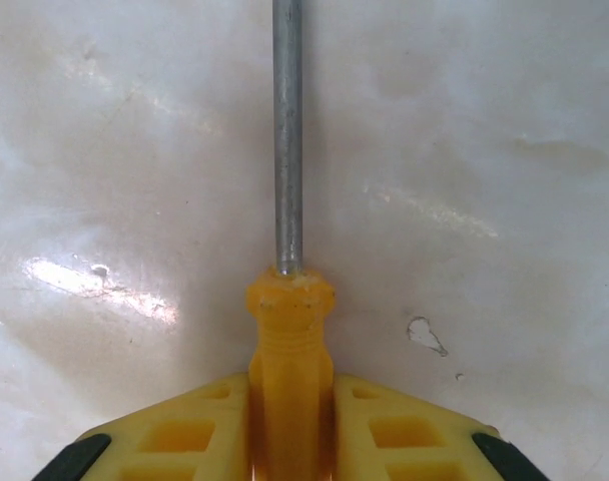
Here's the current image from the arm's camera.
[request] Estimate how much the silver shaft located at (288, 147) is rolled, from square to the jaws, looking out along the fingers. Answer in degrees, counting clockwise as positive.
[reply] 0
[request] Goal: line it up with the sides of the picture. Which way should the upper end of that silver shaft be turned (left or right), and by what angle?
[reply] 0°.
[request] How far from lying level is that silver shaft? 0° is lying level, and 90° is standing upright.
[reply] 3°.
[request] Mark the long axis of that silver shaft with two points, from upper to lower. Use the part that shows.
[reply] (288, 0) and (289, 274)
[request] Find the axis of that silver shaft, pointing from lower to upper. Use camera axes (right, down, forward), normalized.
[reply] x=0.01, y=-0.98, z=-0.19
